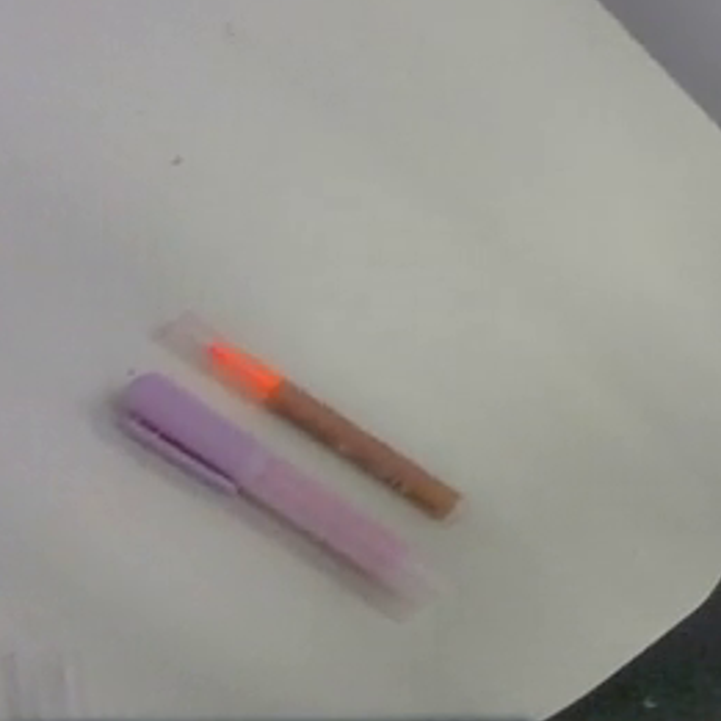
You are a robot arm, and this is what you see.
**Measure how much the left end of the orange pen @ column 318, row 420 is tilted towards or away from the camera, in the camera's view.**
1° away

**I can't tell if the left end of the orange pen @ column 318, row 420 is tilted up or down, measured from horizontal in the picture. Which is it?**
Up

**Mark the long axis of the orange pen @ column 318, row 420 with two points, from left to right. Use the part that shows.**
column 170, row 323 and column 453, row 509

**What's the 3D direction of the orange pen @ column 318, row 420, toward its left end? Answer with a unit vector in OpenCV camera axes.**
(-0.80, -0.60, 0.02)

